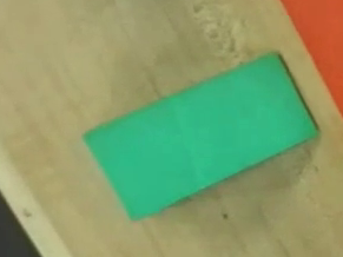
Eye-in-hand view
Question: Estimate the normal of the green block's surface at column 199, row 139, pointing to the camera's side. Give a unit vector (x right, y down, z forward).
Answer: [-0.12, -0.01, -0.99]

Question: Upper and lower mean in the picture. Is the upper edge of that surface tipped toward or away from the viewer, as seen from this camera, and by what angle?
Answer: 0°

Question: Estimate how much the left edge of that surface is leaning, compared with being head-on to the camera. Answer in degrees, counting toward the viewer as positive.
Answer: -5

